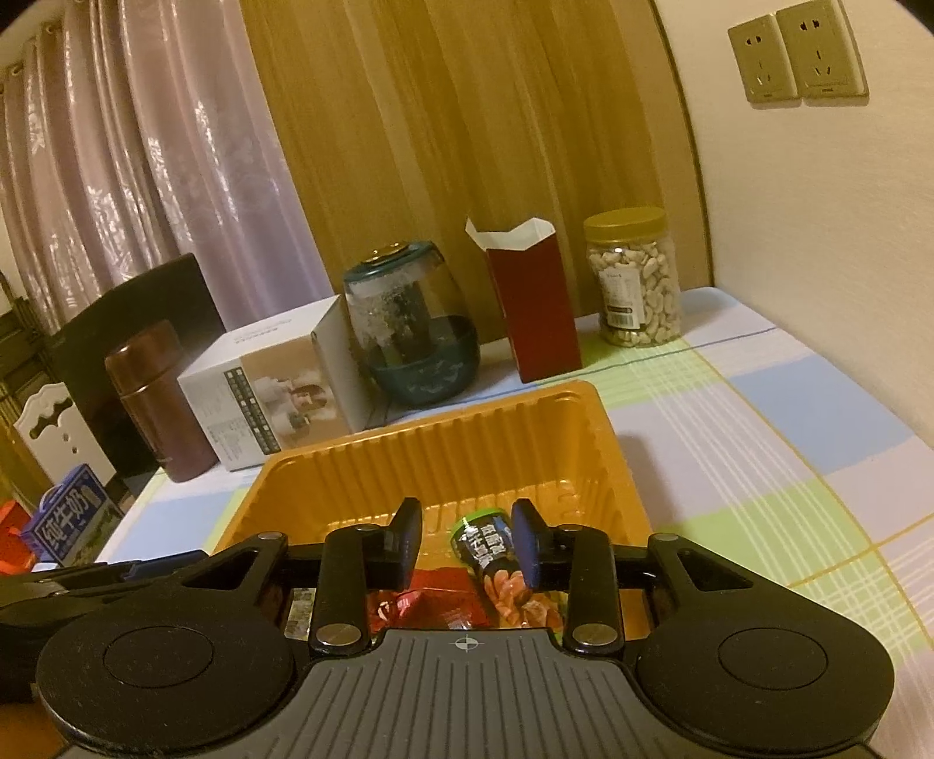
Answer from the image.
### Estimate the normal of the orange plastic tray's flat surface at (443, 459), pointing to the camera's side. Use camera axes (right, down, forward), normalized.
x=-0.12, y=0.24, z=-0.96

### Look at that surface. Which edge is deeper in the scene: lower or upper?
lower

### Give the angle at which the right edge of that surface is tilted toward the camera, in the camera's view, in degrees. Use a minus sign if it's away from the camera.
11

